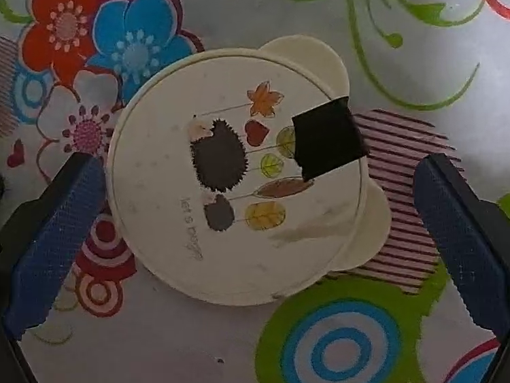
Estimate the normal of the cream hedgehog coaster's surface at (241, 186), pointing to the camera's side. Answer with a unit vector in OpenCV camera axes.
(-0.08, 0.10, -0.99)
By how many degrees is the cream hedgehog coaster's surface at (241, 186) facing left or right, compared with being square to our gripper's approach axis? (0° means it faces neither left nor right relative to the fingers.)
5 degrees left
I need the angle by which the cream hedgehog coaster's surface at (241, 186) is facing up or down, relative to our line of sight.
5 degrees down
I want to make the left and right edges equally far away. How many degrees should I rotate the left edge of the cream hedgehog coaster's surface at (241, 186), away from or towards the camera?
Turn it 6 degrees towards the camera
